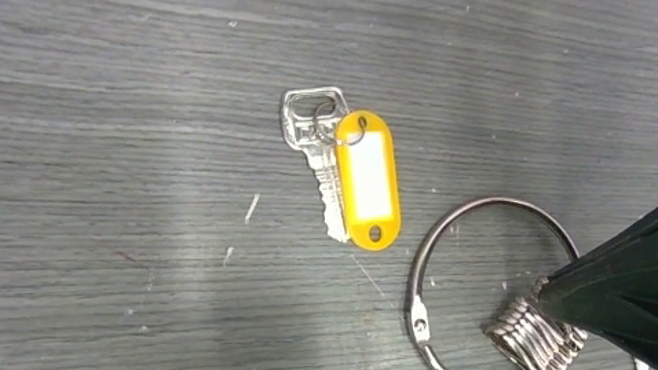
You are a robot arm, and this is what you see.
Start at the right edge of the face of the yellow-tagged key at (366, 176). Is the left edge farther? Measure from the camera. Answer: nope
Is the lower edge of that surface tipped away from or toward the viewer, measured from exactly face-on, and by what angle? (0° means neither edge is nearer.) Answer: toward the viewer by 7°
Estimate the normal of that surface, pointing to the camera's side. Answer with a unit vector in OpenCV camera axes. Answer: x=0.37, y=-0.09, z=-0.92
